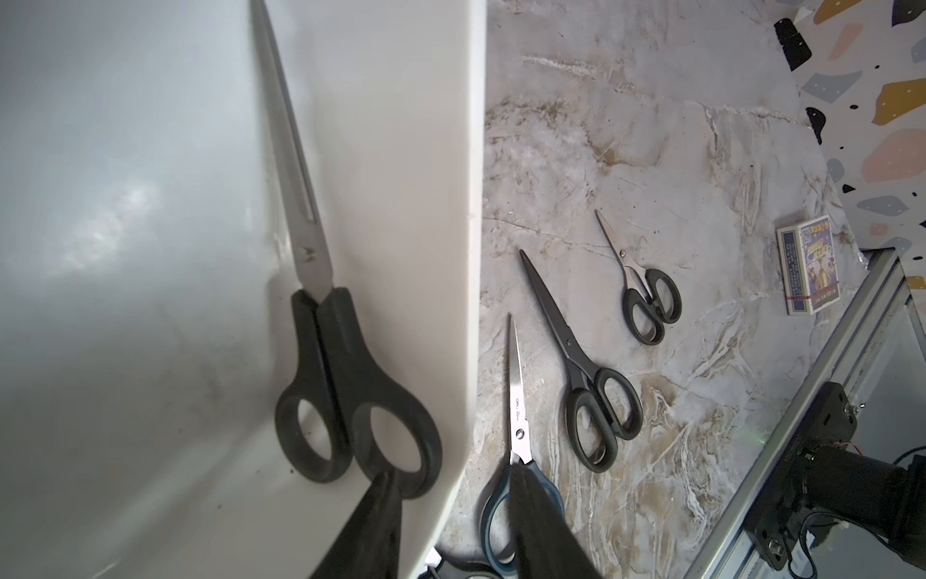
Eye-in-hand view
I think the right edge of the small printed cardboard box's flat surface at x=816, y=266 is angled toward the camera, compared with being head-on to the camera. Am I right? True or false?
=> false
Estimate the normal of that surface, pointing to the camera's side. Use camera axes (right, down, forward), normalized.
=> [0.31, -0.02, -0.95]
